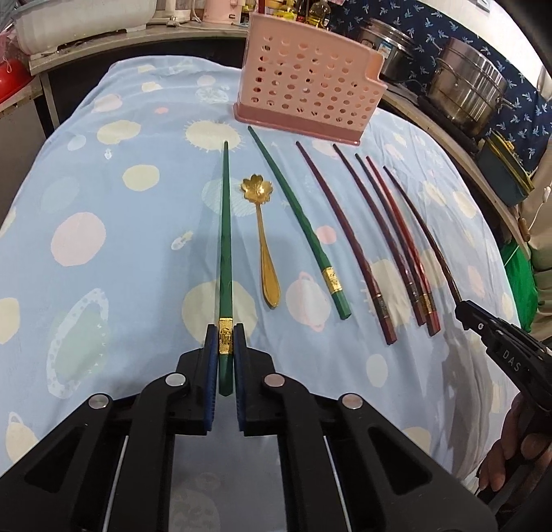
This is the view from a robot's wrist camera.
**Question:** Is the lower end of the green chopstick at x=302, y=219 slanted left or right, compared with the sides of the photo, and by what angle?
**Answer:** 27° right

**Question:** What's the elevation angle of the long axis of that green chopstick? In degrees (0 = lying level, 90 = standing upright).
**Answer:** 0°

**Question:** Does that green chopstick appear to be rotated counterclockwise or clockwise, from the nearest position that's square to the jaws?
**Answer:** counterclockwise

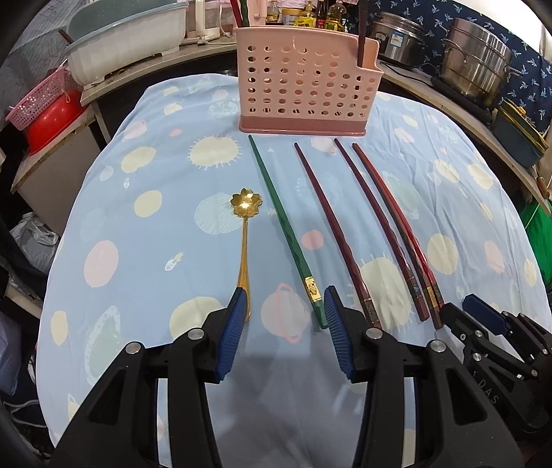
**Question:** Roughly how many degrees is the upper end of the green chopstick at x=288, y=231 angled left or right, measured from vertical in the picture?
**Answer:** 22° left

